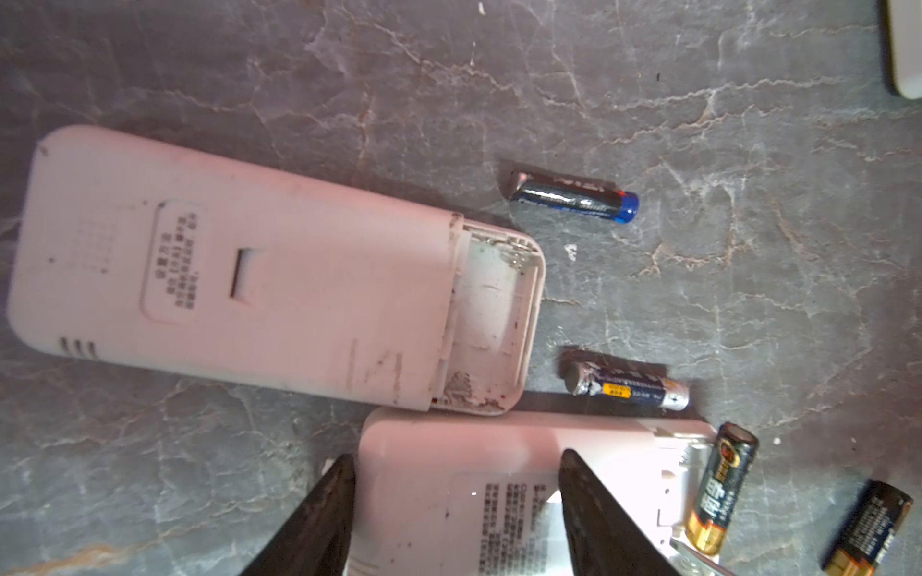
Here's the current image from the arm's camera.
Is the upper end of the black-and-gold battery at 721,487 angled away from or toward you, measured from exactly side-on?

toward me

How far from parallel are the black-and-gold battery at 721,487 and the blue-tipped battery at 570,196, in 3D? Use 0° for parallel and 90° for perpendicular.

87°

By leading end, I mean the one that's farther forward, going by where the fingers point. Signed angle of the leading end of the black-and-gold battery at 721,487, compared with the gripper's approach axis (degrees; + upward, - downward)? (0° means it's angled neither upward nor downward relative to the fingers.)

70

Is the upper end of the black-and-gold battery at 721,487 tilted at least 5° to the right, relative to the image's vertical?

yes

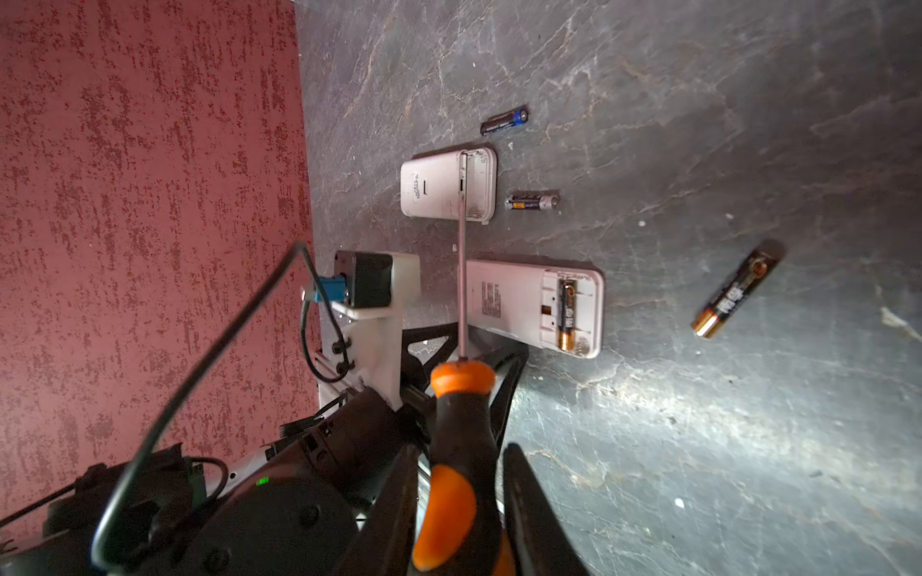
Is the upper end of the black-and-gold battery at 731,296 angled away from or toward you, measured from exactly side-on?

toward me

